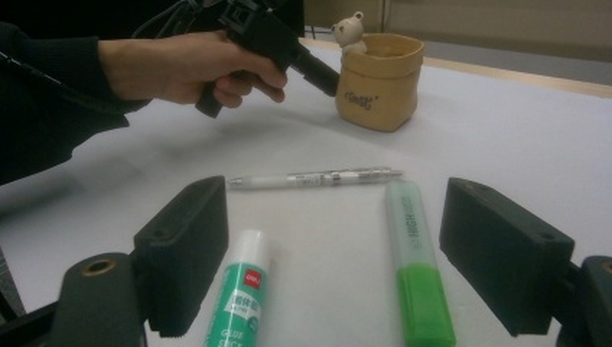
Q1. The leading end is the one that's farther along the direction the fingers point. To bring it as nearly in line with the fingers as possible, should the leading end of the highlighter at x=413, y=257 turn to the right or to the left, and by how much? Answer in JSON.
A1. {"turn": "left", "degrees": 7}

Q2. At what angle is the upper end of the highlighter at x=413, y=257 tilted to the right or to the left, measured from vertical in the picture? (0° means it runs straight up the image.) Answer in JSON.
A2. {"direction": "left", "degrees": 10}

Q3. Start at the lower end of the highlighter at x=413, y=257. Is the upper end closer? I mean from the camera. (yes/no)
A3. No

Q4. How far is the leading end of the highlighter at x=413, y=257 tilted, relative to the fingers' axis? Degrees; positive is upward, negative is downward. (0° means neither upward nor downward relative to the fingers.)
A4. 21

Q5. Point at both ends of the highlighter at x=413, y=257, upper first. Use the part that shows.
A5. x=398, y=180 and x=429, y=346

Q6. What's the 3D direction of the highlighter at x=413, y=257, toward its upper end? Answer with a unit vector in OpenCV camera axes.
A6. x=0.11, y=-0.62, z=0.78

